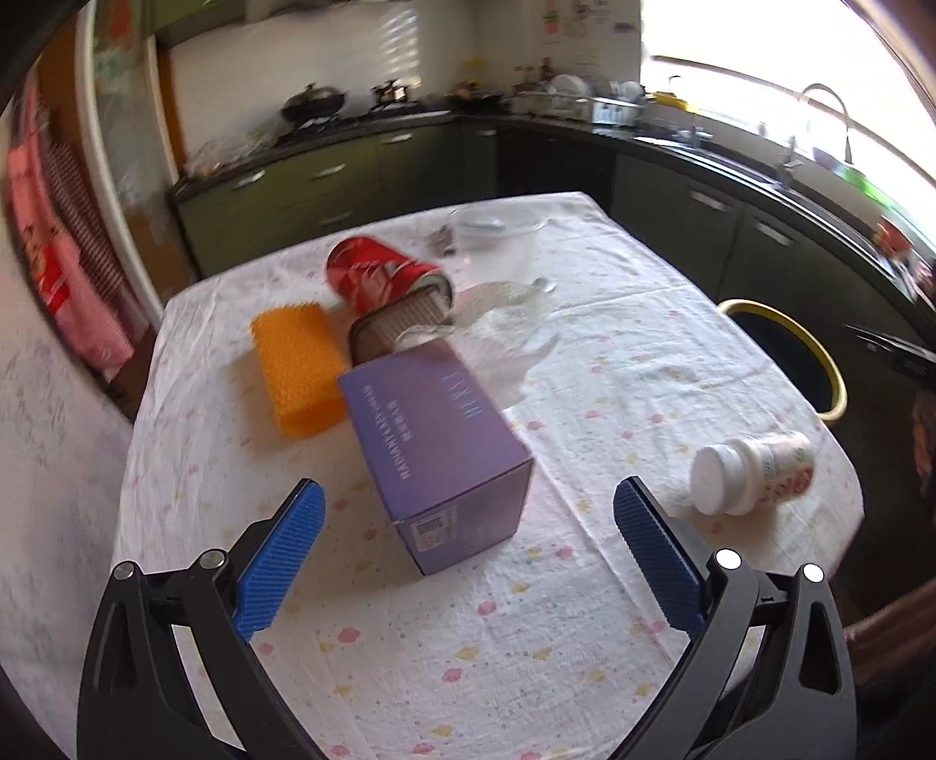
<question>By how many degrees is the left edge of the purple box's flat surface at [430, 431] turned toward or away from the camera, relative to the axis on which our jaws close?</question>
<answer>away by 4°</answer>
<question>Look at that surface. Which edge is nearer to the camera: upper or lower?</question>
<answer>lower</answer>
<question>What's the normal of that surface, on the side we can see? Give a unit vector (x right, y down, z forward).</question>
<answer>x=-0.06, y=-0.68, z=-0.73</answer>
